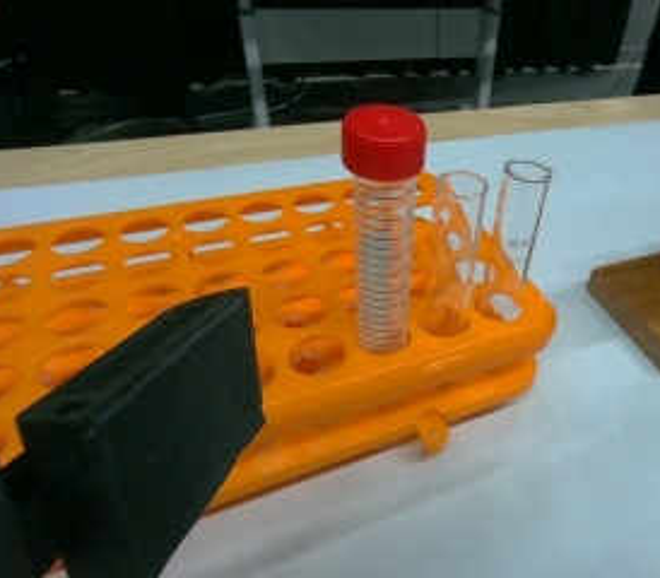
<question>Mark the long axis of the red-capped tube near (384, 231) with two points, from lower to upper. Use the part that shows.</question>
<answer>(384, 352) and (383, 104)</answer>
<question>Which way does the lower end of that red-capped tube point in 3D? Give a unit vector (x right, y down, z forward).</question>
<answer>[0.07, 0.73, 0.68]</answer>
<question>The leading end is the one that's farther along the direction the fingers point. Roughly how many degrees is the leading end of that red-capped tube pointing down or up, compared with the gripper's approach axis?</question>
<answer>65° down.</answer>
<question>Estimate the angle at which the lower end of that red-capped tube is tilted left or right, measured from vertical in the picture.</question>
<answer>0°.</answer>
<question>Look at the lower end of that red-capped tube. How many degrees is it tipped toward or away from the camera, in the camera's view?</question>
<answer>39° away from the camera.</answer>
